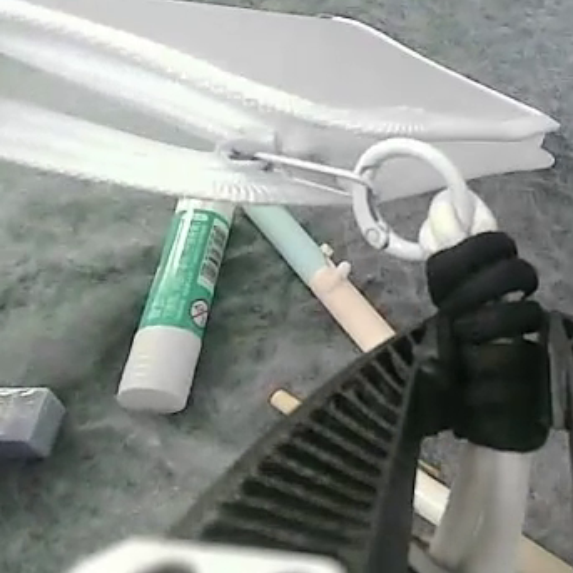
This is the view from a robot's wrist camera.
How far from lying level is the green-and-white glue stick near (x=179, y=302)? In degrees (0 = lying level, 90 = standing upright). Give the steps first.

Ends: upper (x=205, y=199); lower (x=150, y=412)
Axis, lower to upper (right, down, forward): x=0.09, y=-0.81, z=0.58
Up: x=-0.10, y=-0.55, z=-0.83
Result: 3°.

